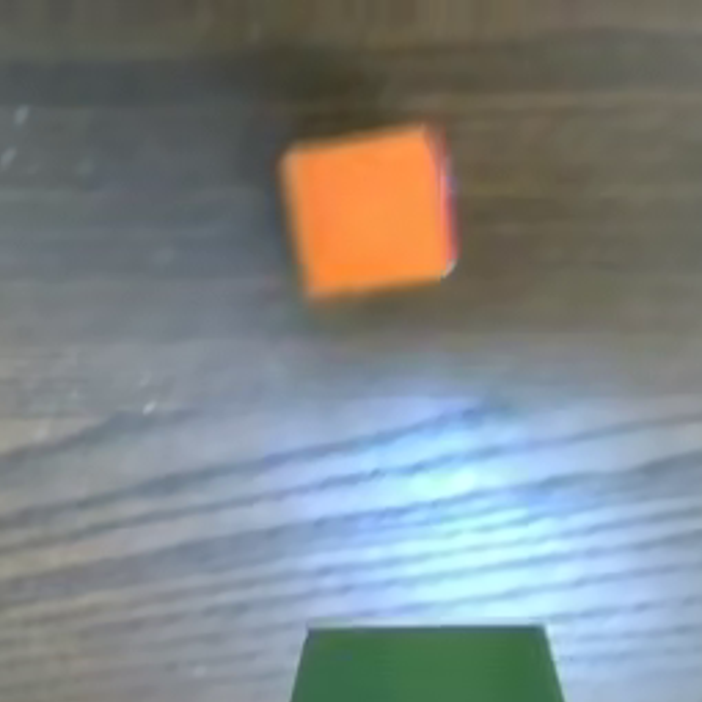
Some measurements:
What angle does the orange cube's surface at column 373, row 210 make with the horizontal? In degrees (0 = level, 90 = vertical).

5°

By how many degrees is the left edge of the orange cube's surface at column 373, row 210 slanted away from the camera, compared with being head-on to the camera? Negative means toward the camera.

5

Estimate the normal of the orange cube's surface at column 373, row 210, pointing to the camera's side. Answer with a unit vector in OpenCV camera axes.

(-0.10, 0.22, -0.97)

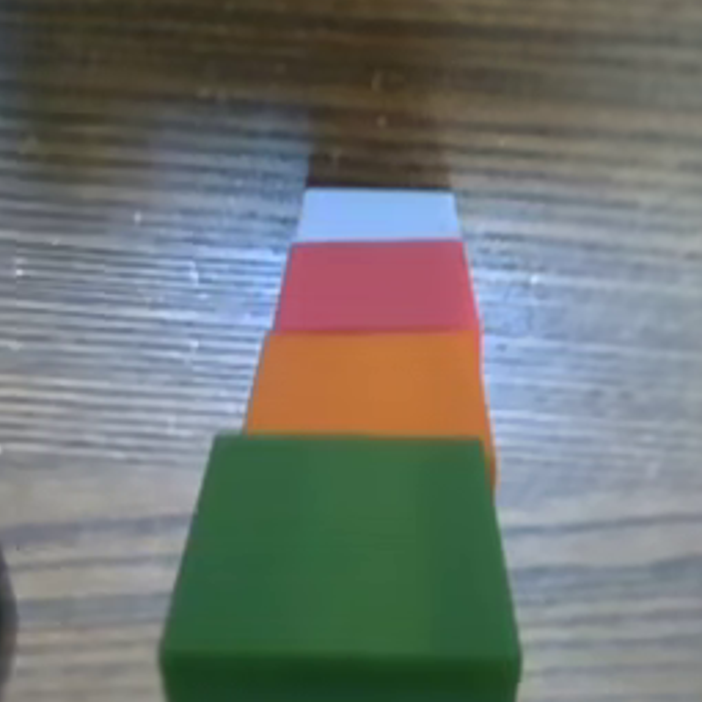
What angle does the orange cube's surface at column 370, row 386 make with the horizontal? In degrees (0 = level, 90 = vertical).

88°

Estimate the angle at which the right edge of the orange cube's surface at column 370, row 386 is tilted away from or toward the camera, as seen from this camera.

1° away from the camera

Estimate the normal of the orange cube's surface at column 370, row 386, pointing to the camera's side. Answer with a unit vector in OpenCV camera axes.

(0.00, -0.84, -0.54)

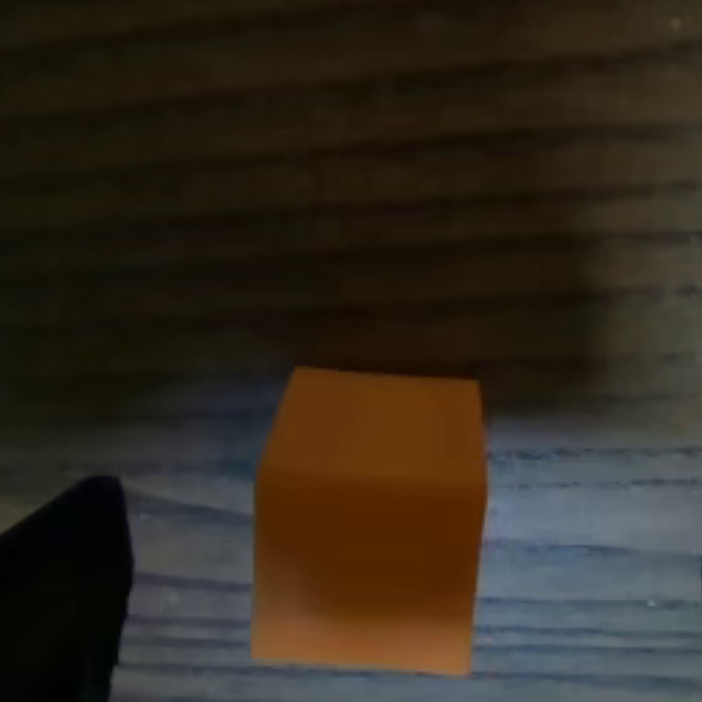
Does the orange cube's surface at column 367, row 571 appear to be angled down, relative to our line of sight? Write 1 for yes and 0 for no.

1

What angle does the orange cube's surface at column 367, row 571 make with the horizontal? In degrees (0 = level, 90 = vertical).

9°

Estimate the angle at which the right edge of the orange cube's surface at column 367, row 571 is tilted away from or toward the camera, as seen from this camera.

3° toward the camera

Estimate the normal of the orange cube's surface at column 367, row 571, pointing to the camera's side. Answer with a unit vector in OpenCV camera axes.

(-0.06, 0.25, -0.97)

